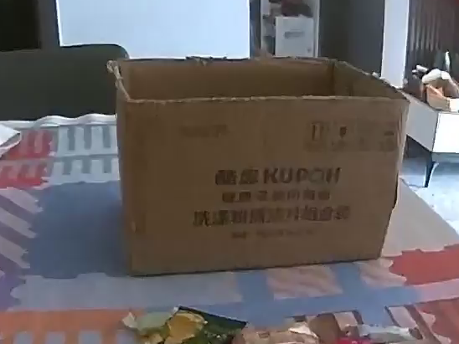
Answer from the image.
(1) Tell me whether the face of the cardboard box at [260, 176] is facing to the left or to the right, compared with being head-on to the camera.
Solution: To the right.
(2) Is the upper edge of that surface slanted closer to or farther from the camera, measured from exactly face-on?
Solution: Closer to the camera.
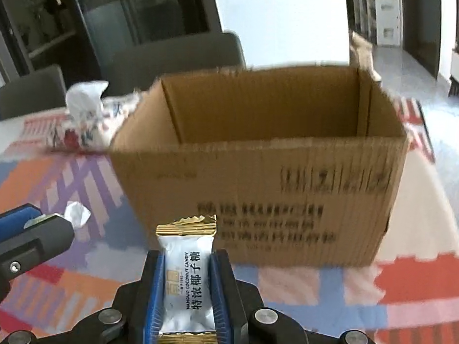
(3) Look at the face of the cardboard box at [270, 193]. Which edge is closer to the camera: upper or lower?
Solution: The upper edge.
